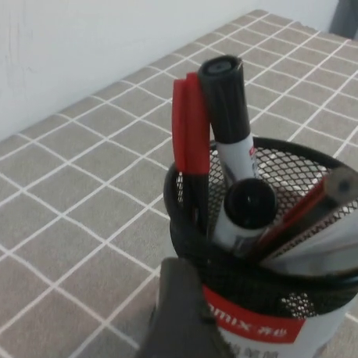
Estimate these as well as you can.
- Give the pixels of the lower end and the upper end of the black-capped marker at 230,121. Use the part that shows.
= 243,183 and 218,57
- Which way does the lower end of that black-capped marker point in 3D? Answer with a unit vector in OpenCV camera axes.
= x=0.23, y=0.81, z=0.54
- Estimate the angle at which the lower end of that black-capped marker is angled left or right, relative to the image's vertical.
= right by 11°
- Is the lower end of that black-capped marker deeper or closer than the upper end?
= deeper
